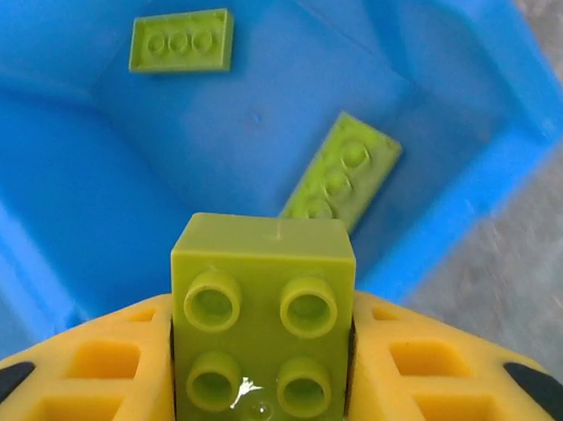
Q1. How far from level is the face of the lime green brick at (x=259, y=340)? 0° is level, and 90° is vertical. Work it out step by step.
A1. Normal (right, down, forward): x=0.01, y=0.29, z=-0.96
Up: x=-0.34, y=0.03, z=-0.94
Result: 25°.

